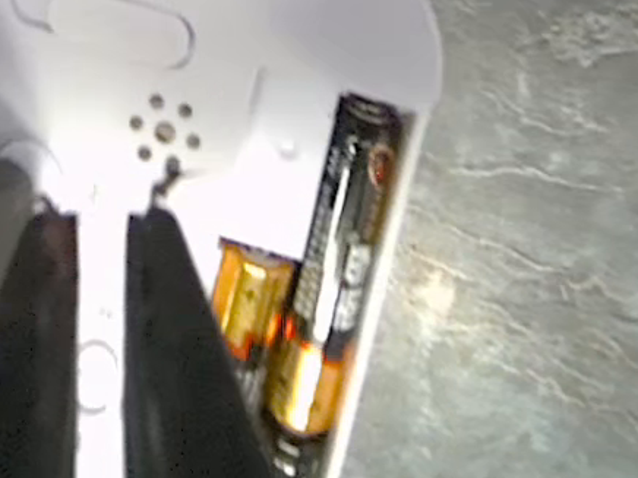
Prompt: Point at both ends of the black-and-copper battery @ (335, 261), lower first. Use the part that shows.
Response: (288, 438) and (378, 102)

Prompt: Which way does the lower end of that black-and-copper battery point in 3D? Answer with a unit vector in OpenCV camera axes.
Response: [-0.31, 0.86, 0.39]

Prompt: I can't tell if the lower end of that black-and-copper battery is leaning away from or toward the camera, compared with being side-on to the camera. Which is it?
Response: Away from the camera.

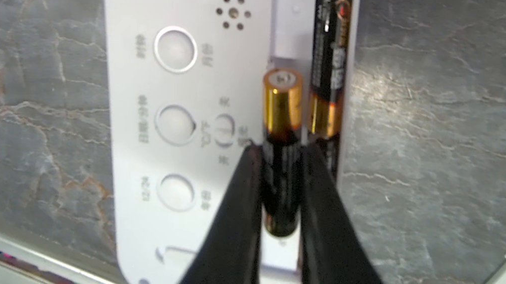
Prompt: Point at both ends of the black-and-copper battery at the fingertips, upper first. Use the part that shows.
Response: (283, 68) and (281, 236)

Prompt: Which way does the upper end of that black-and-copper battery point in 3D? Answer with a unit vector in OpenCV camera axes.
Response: [-0.02, -0.83, -0.56]

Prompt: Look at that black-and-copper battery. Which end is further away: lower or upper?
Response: The lower end.

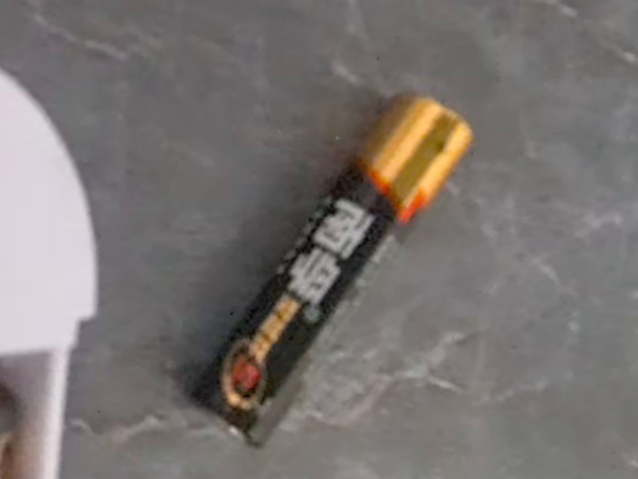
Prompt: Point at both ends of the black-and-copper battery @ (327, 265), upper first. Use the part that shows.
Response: (444, 106) and (216, 415)

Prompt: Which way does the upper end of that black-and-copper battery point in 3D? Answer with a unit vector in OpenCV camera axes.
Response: [0.57, -0.77, 0.28]

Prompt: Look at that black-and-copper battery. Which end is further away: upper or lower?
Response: The upper end.

